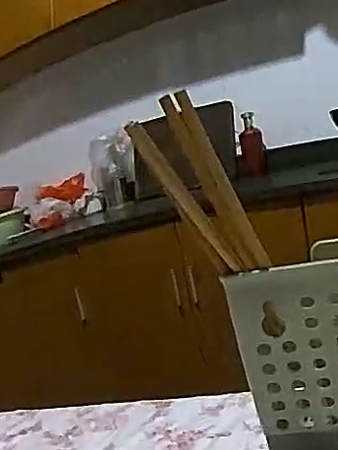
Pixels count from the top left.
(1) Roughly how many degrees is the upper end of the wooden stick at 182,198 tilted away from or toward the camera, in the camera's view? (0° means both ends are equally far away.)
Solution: toward the camera by 10 degrees
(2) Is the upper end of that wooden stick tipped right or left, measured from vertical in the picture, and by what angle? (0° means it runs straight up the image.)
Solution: left by 35 degrees
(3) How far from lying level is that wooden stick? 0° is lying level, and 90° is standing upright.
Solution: 64 degrees
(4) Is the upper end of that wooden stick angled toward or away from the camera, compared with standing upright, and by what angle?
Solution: toward the camera by 9 degrees
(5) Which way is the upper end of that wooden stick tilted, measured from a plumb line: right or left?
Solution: left
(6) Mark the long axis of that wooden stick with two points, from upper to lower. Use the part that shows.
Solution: 130,122 and 236,274
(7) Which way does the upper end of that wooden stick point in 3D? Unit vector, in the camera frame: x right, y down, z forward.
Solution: x=-0.59, y=-0.78, z=-0.19
